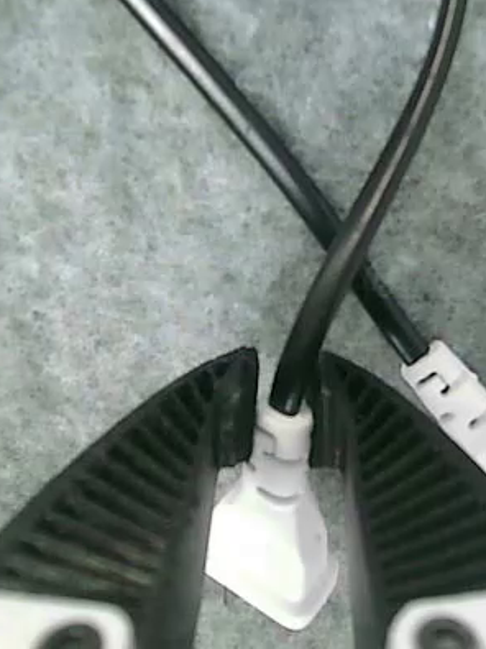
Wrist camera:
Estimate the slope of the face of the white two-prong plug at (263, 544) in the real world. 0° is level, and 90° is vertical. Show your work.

Normal (right, down, forward): (-0.23, 0.33, -0.91)
Up: (-0.10, 0.33, -0.94)
Result: 8°

